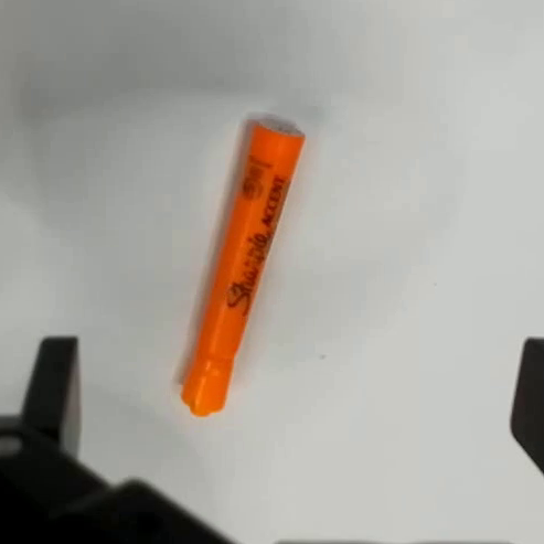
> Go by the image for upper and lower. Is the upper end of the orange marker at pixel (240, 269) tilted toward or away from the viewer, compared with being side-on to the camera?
Toward
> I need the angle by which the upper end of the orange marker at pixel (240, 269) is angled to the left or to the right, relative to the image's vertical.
Right by 17°
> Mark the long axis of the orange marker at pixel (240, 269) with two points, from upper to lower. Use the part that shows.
(284, 122) and (196, 415)
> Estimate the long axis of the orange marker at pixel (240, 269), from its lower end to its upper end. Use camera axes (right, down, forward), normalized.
x=0.28, y=-0.92, z=-0.27
